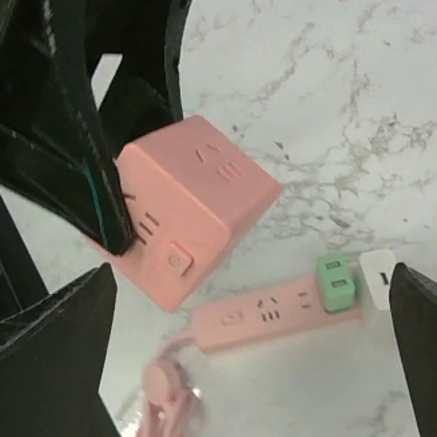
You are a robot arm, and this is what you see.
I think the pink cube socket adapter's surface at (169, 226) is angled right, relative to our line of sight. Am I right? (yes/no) no
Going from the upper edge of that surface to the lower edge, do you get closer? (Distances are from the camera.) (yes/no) no
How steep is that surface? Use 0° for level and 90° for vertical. 54°
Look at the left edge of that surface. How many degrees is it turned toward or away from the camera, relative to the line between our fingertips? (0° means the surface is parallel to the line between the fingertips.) away from the camera by 21°
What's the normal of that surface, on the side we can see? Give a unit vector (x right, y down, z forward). [-0.42, 0.35, -0.84]
